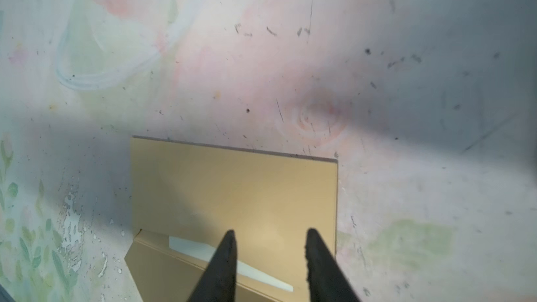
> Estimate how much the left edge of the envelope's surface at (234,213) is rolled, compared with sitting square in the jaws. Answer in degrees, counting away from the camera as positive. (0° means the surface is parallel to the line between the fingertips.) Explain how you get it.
Normal (right, down, forward): [-0.42, 0.19, -0.89]
Line between the fingertips: [1.00, 0.00, 0.01]
Result: 25
